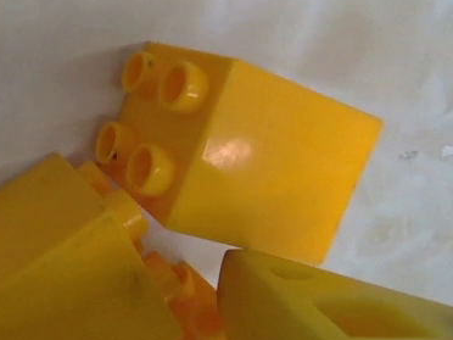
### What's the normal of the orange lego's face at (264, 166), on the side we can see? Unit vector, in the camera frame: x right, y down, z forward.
[0.56, 0.33, -0.76]

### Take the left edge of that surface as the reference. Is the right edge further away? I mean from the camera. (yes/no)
yes

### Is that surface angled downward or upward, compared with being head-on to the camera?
down

